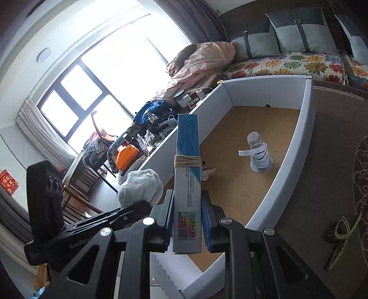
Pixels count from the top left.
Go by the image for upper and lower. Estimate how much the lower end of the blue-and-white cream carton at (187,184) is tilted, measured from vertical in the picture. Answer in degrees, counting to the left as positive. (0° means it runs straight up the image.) -1
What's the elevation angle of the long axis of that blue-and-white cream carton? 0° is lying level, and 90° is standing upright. 18 degrees
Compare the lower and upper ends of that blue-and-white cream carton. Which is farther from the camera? The upper end
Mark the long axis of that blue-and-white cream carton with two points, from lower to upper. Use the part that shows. (188,254) and (186,114)
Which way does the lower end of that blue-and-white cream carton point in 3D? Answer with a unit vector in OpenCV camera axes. (0.01, 0.88, -0.47)
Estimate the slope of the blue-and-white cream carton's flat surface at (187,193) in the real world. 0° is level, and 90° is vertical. 42 degrees
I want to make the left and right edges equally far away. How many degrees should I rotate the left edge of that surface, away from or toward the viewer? Turn it away from the viewer by 4 degrees
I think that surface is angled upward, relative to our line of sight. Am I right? Yes
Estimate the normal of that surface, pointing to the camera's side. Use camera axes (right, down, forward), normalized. (0.05, -0.47, -0.88)
